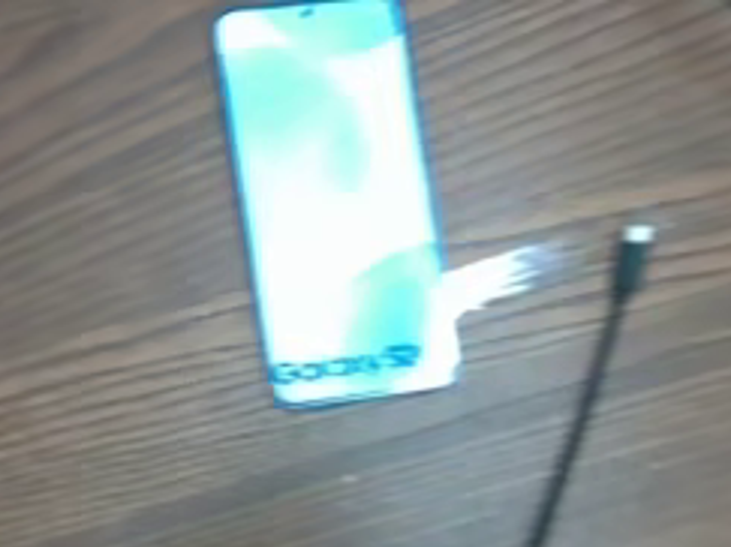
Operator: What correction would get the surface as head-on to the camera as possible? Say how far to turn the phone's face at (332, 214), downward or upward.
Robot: turn it 15° down
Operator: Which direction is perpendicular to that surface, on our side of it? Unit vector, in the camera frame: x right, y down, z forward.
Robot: (0.02, -0.21, -0.98)
